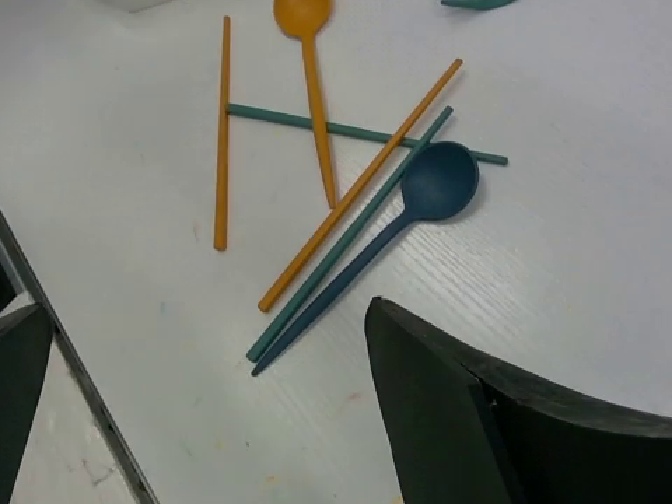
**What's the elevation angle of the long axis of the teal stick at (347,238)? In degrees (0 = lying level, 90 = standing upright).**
1°

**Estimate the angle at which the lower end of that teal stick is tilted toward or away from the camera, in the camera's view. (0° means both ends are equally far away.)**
2° toward

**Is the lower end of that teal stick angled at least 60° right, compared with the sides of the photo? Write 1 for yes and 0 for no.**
0

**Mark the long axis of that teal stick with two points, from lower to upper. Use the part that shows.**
(250,359) and (451,107)

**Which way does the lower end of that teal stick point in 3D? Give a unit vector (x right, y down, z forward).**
(-0.62, 0.79, 0.00)

